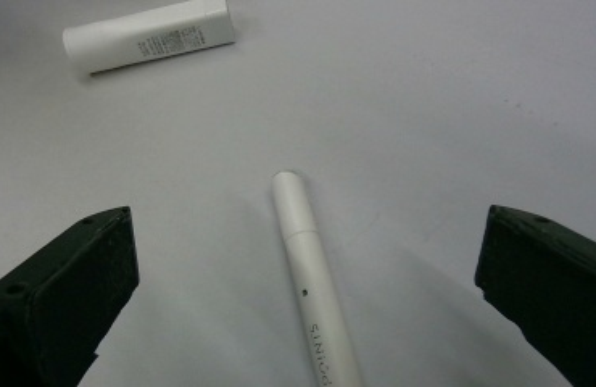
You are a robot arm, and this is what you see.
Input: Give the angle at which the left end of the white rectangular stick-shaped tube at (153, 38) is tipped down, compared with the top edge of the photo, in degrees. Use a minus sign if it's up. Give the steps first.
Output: Ends: left (66, 54); right (234, 24)
Result: 10
